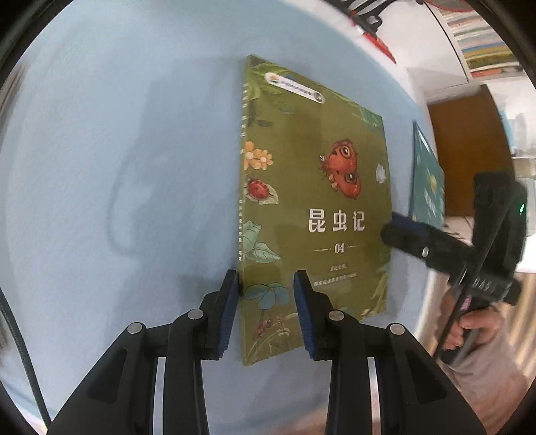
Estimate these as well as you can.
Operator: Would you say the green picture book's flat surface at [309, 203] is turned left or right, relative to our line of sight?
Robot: Right.
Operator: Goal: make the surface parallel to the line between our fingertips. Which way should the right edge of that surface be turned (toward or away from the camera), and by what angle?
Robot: Turn it 27° toward the camera.
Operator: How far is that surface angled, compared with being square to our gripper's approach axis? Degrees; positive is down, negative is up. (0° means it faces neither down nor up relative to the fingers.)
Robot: -14
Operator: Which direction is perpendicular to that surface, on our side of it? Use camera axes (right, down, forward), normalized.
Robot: x=0.47, y=-0.01, z=-0.88
